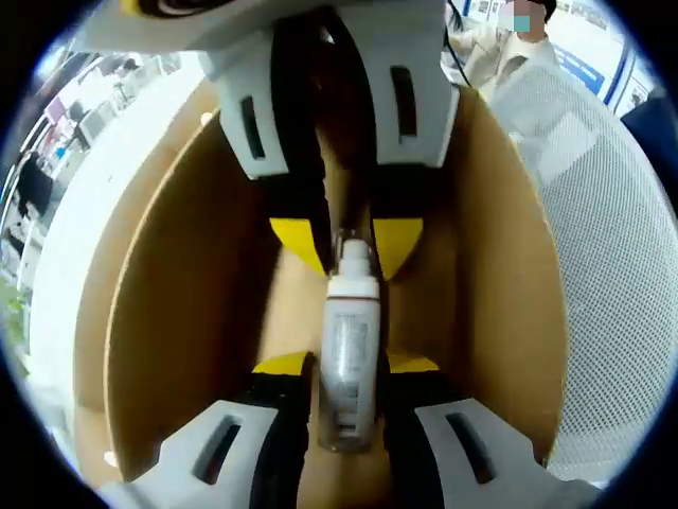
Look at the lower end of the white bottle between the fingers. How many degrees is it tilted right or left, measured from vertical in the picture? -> 3 deg left
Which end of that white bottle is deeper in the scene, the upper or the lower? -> Upper
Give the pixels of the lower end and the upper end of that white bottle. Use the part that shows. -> x=345, y=451 and x=355, y=239
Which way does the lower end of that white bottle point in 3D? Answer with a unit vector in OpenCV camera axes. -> [-0.07, 0.86, -0.51]
